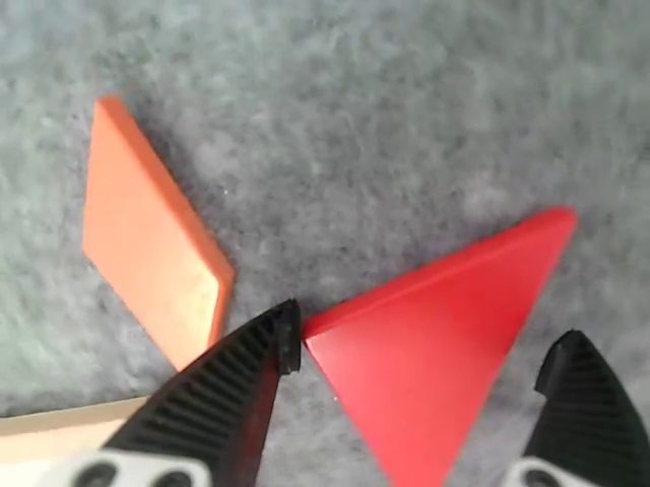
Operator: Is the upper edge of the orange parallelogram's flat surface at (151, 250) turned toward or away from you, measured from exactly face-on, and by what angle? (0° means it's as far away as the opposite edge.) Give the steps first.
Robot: Normal (right, down, forward): x=-0.13, y=0.41, z=-0.91
Result: 28 degrees toward
